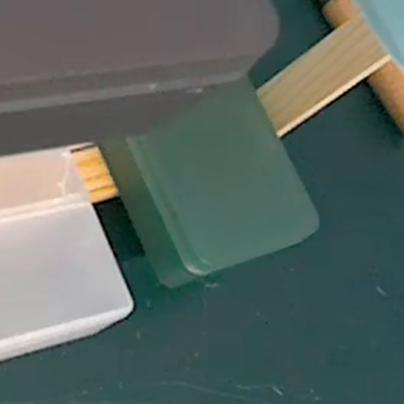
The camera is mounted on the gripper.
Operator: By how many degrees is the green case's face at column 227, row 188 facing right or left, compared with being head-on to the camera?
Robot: 40° right
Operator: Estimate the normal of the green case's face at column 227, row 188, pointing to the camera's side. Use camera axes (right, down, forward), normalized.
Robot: x=0.59, y=-0.32, z=-0.74
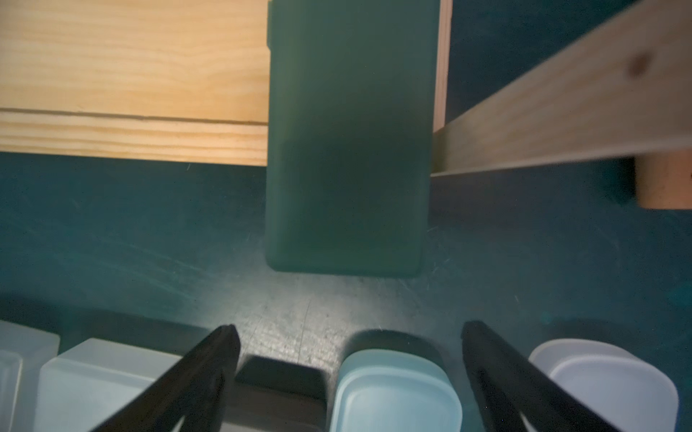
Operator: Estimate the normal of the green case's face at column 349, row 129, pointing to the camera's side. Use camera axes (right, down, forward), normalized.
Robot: x=0.00, y=0.10, z=-0.99
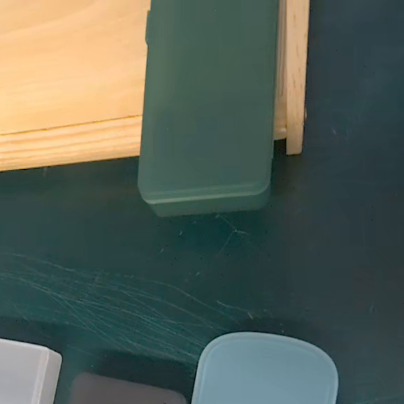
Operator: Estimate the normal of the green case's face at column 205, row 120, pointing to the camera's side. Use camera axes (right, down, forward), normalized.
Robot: x=-0.16, y=-0.45, z=-0.88
